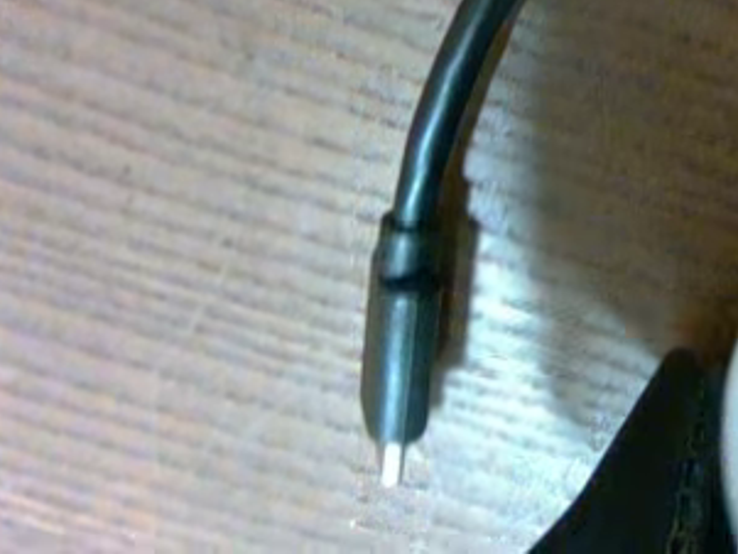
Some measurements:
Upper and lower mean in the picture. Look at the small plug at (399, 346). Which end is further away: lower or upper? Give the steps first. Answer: Ends: lower (392, 485); upper (406, 217)
Axis, upper to lower (right, down, forward): [0.00, 0.86, 0.51]
Result: Lower.
